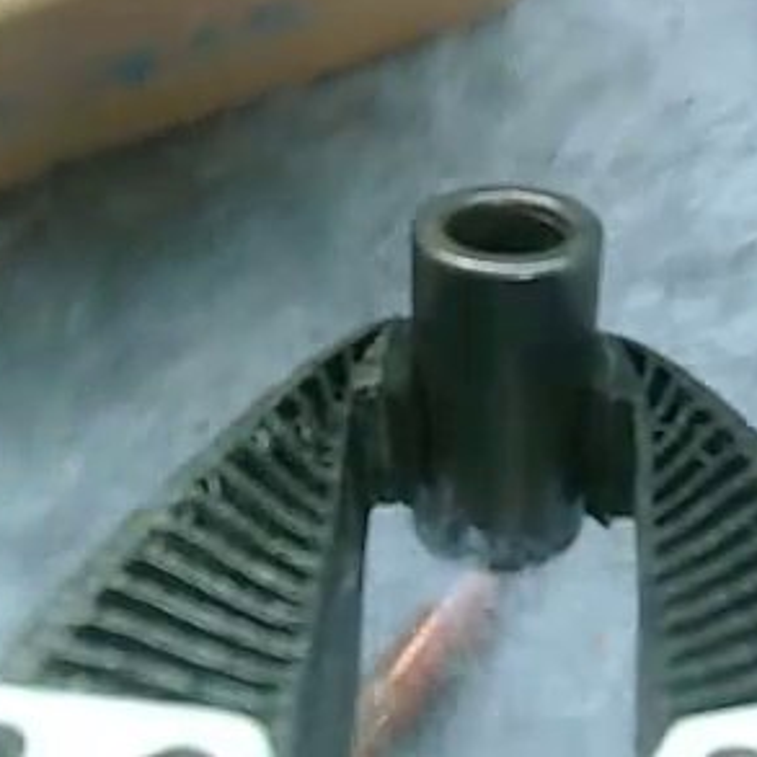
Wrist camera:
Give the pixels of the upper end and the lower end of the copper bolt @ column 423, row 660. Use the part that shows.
column 494, row 577 and column 348, row 748
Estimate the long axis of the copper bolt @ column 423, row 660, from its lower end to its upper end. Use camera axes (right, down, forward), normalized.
[0.69, -0.72, 0.06]
